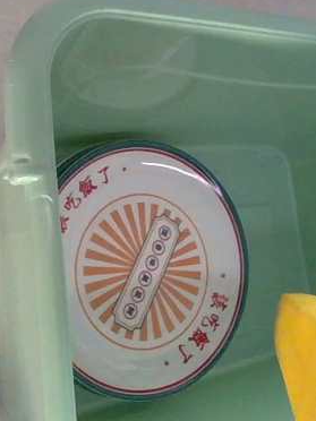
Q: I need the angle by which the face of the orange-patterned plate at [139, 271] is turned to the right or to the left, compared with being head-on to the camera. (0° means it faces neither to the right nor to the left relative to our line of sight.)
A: 28° to the right
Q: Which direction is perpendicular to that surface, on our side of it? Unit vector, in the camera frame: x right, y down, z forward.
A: [0.50, -0.10, -0.86]
